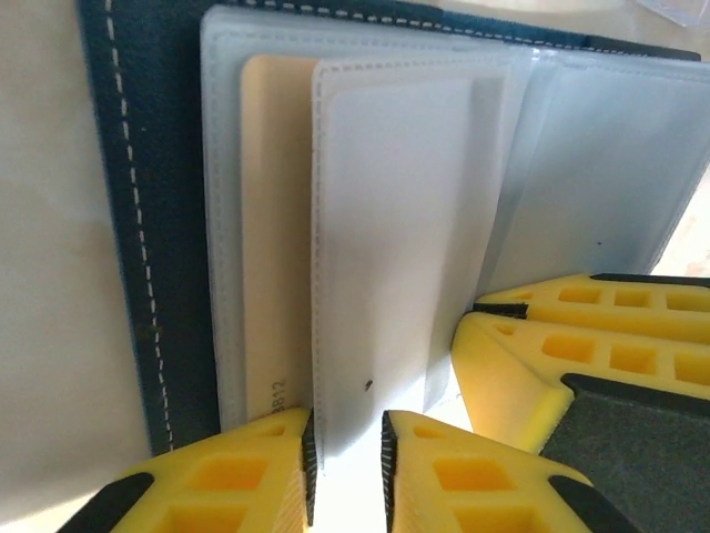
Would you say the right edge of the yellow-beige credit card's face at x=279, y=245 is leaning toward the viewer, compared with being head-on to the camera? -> No.
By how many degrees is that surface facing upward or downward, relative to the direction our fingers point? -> Downward by 4 deg.
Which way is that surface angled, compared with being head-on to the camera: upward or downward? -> Downward.
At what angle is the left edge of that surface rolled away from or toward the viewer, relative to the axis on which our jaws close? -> Toward the viewer by 35 deg.
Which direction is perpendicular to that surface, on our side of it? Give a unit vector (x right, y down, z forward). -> [0.58, 0.41, -0.70]
